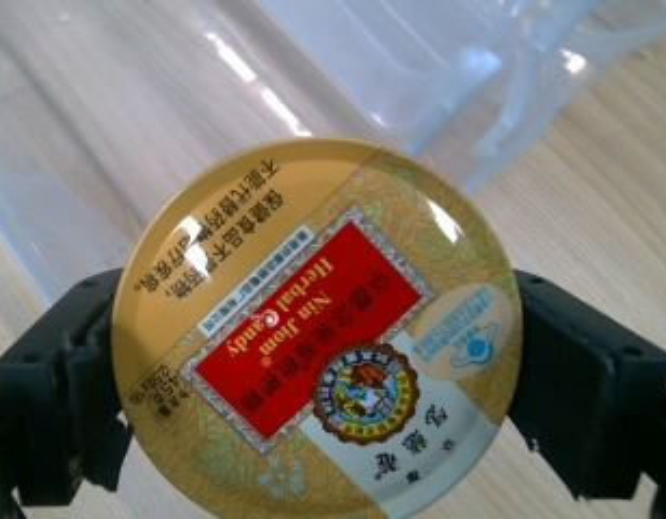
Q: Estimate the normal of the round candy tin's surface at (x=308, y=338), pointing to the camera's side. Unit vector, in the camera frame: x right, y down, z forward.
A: (0.14, 0.04, -0.99)
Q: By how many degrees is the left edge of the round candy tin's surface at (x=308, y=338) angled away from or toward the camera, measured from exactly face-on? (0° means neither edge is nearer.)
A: 5 deg toward
